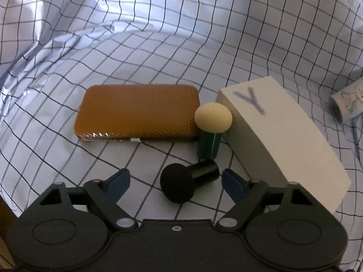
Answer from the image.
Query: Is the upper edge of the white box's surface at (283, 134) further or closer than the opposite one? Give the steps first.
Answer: Normal (right, down, forward): x=0.05, y=-0.53, z=-0.85
Result: further
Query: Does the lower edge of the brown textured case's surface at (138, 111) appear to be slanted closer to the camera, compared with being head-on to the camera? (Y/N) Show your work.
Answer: Normal (right, down, forward): x=0.10, y=-0.47, z=-0.88
Result: Y
